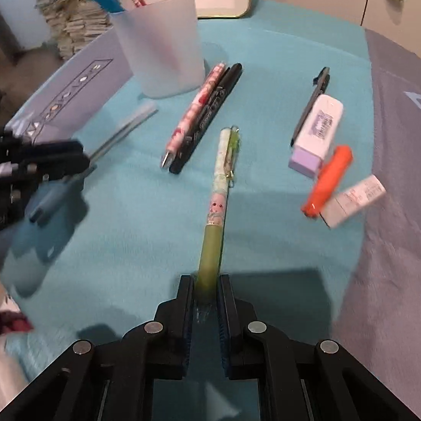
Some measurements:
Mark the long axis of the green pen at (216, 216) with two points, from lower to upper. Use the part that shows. (202, 305) and (230, 126)
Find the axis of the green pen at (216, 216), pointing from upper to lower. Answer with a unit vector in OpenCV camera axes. x=-0.15, y=0.90, z=-0.40
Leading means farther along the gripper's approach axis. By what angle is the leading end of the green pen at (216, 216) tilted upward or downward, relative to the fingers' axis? upward by 54 deg
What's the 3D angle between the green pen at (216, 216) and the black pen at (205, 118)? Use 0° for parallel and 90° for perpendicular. 15 deg
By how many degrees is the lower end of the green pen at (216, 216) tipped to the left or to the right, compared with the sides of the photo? to the left by 9 deg
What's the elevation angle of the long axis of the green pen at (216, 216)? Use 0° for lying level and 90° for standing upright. 2 deg
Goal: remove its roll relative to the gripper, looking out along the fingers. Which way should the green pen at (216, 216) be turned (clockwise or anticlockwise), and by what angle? turn it anticlockwise by 11 deg
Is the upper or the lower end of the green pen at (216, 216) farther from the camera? the upper end
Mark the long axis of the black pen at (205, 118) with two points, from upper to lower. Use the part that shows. (240, 63) and (173, 174)
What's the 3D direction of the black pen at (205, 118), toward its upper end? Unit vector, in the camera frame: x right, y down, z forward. x=0.39, y=-0.87, z=0.31
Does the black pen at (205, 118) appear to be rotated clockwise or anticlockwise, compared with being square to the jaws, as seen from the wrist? clockwise
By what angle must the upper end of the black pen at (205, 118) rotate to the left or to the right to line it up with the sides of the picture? turn it to the left by 31 deg
